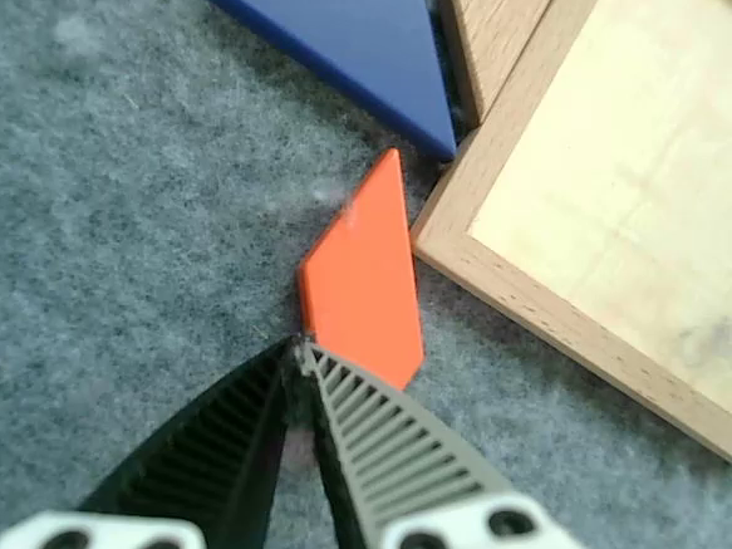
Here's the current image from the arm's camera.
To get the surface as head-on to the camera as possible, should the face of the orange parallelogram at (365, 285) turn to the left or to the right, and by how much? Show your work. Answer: Normal (right, down, forward): x=0.32, y=0.04, z=-0.95
Result: turn it to the left by 19 deg
